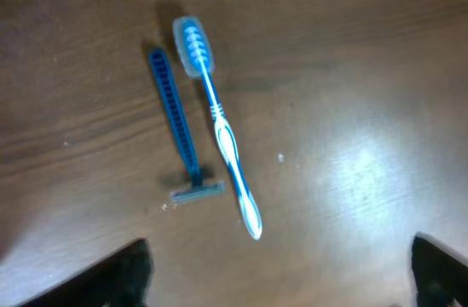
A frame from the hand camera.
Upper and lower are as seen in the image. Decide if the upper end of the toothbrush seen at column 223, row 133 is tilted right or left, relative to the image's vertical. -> left
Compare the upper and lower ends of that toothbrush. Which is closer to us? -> upper
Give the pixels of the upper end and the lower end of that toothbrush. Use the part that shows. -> column 183, row 16 and column 259, row 239
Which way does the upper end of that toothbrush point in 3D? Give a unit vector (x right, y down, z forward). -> (-0.27, -0.82, -0.50)
